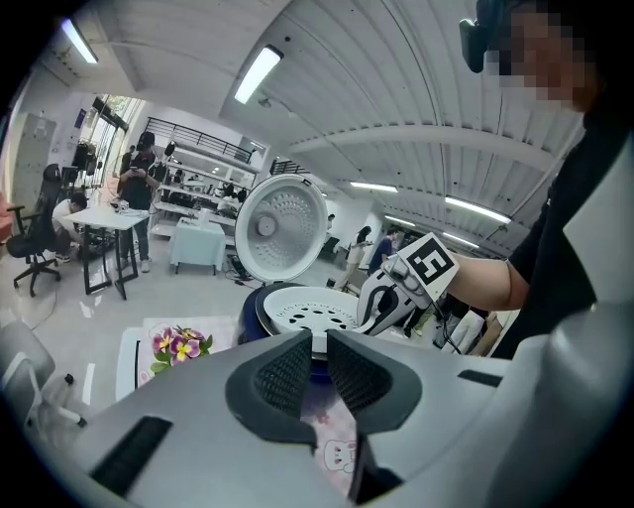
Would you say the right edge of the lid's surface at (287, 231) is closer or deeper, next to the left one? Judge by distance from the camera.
deeper
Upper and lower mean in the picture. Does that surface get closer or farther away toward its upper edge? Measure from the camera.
closer
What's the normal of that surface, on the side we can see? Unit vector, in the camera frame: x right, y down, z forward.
[0.73, 0.35, -0.59]
